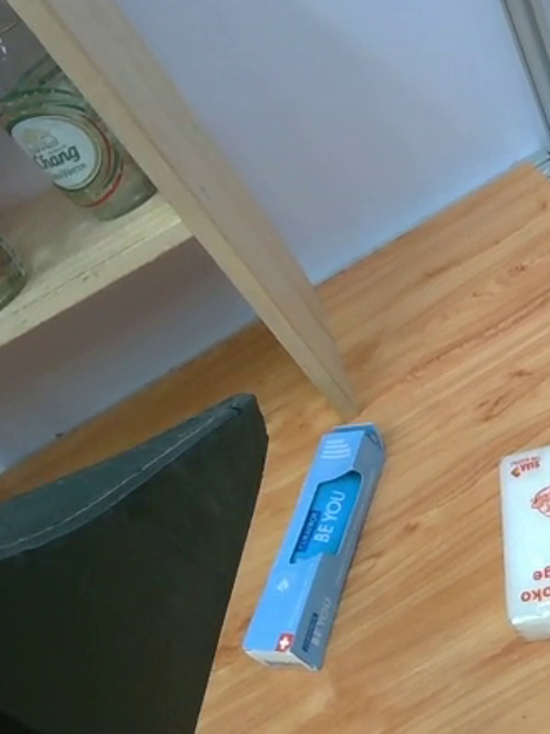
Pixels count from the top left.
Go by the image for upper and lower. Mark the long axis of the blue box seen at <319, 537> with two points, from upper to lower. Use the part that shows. <358, 420> and <277, 668>
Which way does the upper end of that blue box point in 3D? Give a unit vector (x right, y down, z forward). [0.33, -0.74, 0.59]
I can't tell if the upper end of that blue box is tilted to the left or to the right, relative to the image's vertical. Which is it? To the right
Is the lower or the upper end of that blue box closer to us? The lower end
